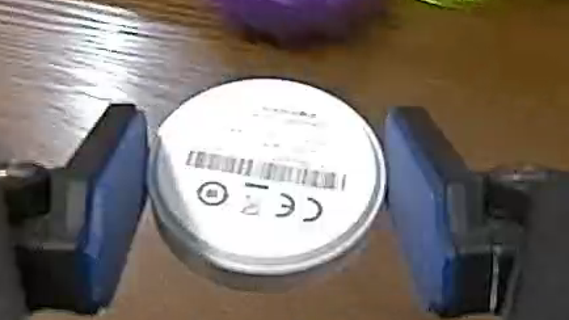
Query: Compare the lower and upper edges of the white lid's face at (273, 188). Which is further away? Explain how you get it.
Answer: Normal (right, down, forward): (0.03, -0.60, -0.80)
Result: upper
